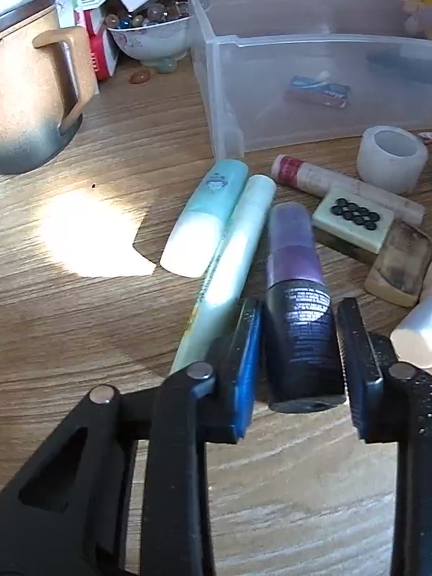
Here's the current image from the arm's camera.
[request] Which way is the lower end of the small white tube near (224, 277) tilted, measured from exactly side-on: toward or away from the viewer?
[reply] Toward
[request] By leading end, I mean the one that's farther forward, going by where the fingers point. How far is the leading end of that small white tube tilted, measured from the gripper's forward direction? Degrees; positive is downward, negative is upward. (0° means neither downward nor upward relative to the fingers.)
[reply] -33
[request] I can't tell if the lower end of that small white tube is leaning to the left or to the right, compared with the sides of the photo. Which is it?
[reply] Left
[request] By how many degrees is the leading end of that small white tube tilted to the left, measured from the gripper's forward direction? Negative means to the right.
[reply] -14
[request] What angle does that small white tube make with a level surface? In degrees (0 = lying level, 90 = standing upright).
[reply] 1°
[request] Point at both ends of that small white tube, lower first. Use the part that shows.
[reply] (187, 378) and (267, 176)
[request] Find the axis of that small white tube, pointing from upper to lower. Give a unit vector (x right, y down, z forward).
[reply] [-0.34, 0.83, -0.43]
